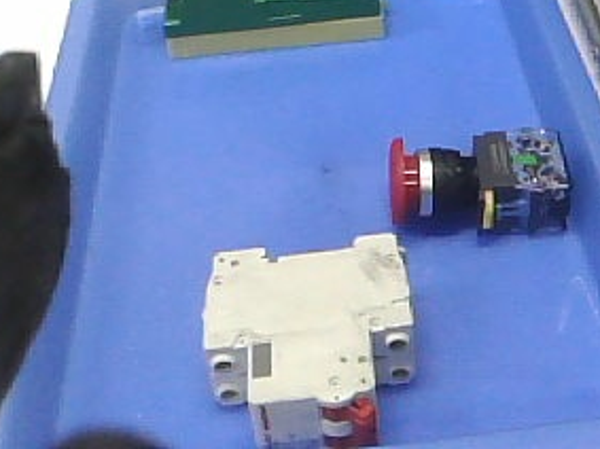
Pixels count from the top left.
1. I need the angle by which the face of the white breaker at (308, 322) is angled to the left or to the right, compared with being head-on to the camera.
to the left by 6°
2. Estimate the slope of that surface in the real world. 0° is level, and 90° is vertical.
1°
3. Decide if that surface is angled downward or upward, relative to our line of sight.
upward
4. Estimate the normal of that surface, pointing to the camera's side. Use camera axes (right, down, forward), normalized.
(-0.09, -0.64, -0.76)
